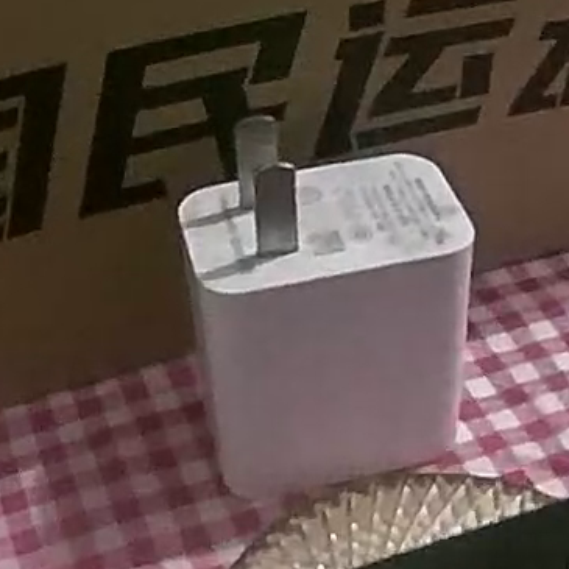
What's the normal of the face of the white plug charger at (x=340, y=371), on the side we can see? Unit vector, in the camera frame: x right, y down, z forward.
(0.24, 0.60, -0.76)
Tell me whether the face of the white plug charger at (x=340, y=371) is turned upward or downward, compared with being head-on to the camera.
downward
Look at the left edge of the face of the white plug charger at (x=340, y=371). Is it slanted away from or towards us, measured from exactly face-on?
towards us
